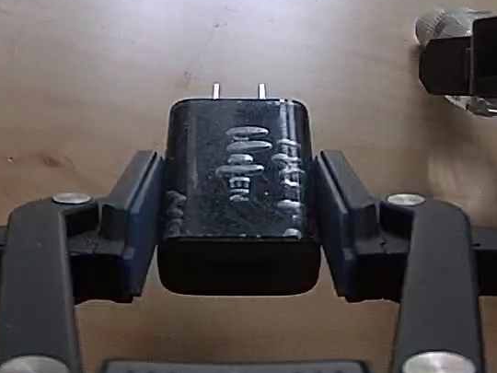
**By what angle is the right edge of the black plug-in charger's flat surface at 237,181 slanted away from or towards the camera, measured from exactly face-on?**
towards by 4°

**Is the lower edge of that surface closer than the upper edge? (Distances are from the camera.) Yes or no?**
yes

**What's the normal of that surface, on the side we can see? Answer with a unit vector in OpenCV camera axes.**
(-0.04, -0.64, -0.76)

